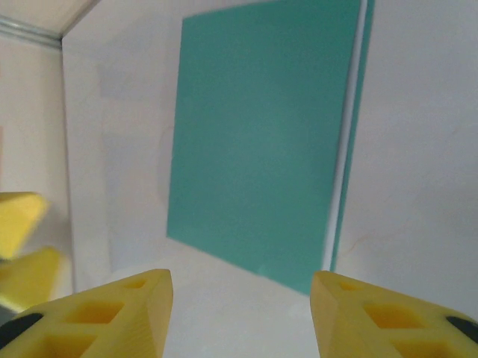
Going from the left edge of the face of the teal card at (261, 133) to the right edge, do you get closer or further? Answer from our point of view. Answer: closer
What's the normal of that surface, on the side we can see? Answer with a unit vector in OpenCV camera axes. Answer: [-0.65, 0.02, -0.76]
